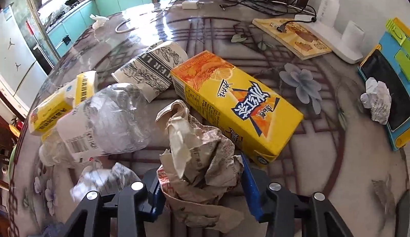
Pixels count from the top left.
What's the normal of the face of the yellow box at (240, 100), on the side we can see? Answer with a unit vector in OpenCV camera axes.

x=-0.05, y=-0.54, z=-0.84

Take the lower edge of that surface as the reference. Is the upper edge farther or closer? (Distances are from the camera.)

Farther

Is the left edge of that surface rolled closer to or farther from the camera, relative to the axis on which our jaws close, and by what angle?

3 deg farther

